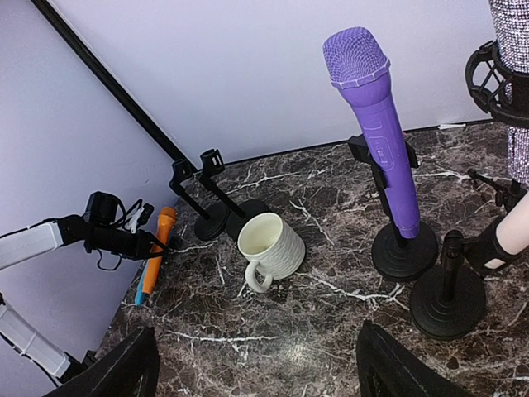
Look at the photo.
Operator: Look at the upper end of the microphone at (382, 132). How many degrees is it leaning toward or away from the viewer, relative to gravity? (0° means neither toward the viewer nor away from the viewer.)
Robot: away by 2 degrees
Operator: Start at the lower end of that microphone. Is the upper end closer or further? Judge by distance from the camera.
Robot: closer
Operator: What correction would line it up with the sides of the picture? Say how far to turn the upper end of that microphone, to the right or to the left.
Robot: turn it right by 19 degrees
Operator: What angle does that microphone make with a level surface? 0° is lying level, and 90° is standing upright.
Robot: 88 degrees
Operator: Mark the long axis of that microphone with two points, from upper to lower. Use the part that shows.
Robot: (340, 31) and (412, 238)
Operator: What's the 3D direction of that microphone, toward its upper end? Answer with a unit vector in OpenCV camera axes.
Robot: (-0.51, -0.64, -0.57)
